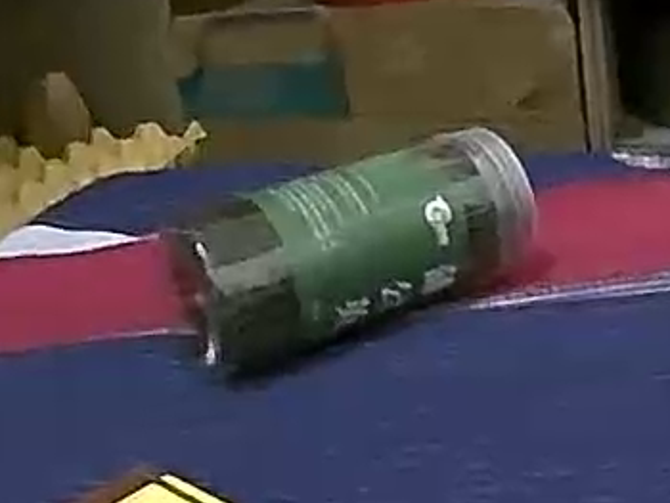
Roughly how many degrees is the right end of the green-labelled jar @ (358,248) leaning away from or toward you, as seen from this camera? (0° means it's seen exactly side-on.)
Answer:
27° away from me
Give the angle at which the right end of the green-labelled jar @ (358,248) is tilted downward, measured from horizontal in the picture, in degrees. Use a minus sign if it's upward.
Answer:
-22
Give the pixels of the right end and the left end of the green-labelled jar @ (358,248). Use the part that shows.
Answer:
(529,179) and (188,320)
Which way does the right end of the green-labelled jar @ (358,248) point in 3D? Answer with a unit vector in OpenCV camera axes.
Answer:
(0.84, -0.34, 0.43)
